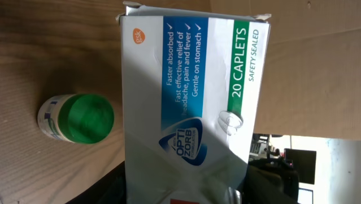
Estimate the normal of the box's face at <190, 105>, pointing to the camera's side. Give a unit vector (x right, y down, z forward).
x=-0.02, y=0.19, z=-0.98
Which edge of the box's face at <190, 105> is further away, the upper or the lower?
The lower edge
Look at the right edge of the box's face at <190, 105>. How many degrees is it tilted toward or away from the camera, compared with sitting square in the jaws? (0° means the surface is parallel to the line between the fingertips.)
Toward the camera by 1°
